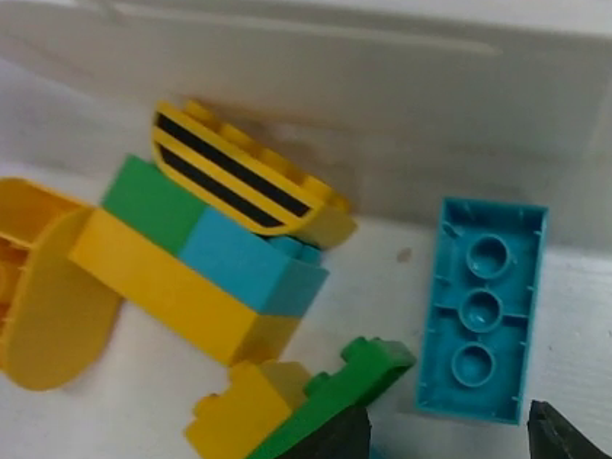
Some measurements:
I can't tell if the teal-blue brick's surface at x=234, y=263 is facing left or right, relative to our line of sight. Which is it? left
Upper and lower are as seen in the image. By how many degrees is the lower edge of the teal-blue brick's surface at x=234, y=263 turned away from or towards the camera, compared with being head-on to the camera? 8° towards the camera
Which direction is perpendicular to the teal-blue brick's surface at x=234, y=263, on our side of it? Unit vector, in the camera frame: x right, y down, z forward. x=-0.38, y=-0.18, z=-0.91
